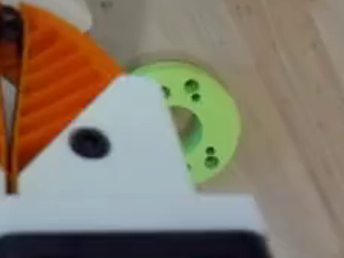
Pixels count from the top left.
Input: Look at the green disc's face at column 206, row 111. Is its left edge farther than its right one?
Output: No.
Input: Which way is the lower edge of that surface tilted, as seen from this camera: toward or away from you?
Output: Away.
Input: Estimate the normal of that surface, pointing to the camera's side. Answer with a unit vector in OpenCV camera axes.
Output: x=0.23, y=0.40, z=-0.89
